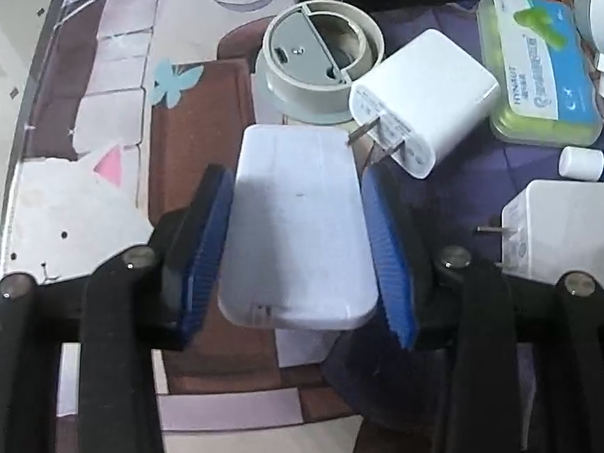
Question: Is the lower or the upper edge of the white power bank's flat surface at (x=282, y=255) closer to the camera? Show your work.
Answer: Normal (right, down, forward): (0.02, -0.52, -0.85)
Result: lower

